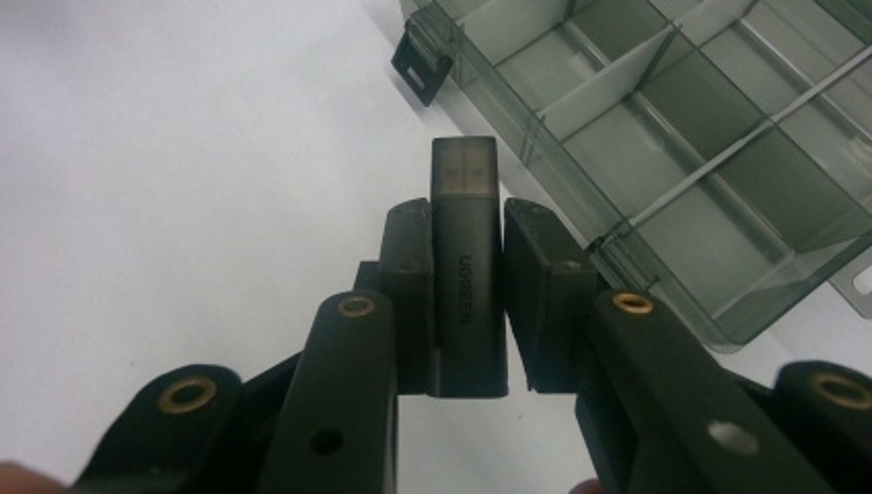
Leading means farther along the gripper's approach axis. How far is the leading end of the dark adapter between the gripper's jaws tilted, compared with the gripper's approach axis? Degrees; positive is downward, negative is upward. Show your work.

Ends: upper [468, 138]; lower [466, 396]
Axis, lower to upper (right, down, forward): x=0.02, y=-0.98, z=0.18
Fingers: x=-0.01, y=-0.31, z=0.95
Result: -62

